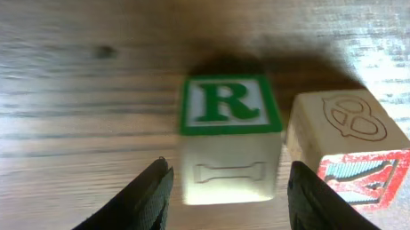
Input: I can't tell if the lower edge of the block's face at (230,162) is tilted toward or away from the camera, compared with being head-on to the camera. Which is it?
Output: away from the camera
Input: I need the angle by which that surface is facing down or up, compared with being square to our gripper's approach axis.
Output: 5 degrees down
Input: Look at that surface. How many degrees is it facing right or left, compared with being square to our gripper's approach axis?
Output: 5 degrees right
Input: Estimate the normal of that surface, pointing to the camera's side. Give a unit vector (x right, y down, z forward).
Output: (0.02, 0.63, -0.78)
